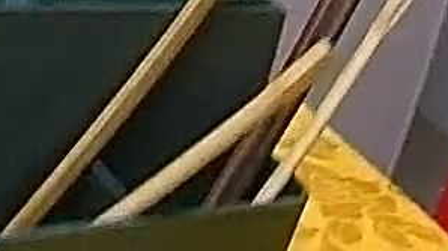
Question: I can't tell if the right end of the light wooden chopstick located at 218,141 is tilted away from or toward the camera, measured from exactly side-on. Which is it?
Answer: Toward.

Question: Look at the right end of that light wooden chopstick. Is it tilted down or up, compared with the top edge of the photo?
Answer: Up.

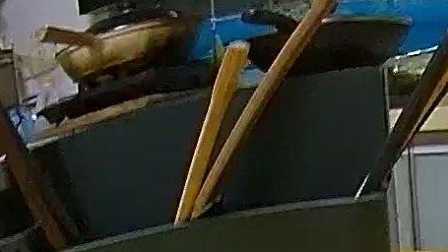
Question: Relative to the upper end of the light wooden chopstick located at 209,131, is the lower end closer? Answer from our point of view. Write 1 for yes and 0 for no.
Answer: 0

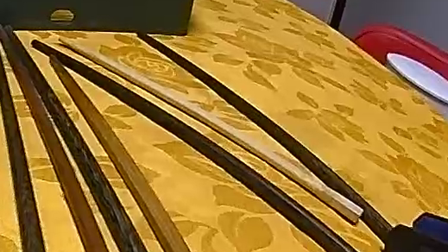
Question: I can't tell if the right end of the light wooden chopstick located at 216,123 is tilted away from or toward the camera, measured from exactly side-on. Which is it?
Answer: Toward.

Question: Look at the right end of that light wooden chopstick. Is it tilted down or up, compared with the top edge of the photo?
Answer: Down.

